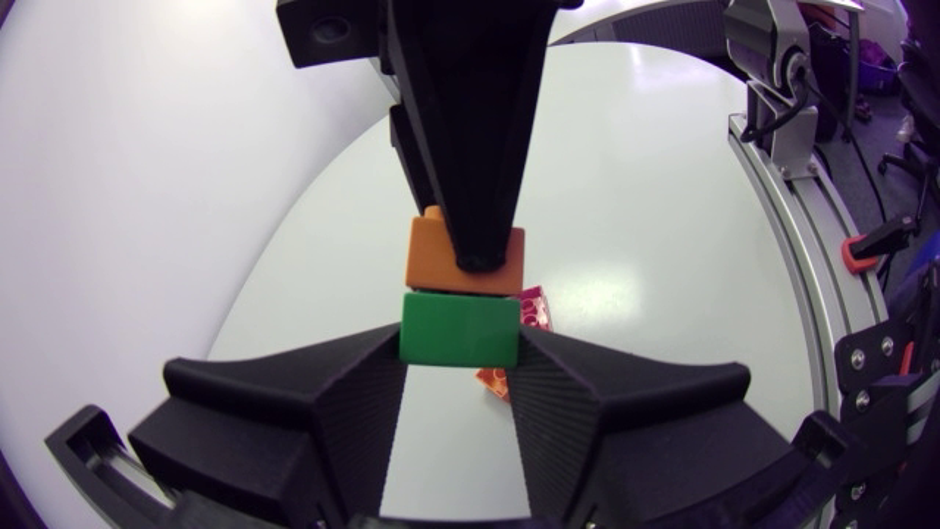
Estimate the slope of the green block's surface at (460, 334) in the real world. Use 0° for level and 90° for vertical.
49 degrees.
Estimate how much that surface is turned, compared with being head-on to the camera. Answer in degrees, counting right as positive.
1
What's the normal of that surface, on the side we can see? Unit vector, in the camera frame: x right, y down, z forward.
(0.05, 0.03, -1.00)
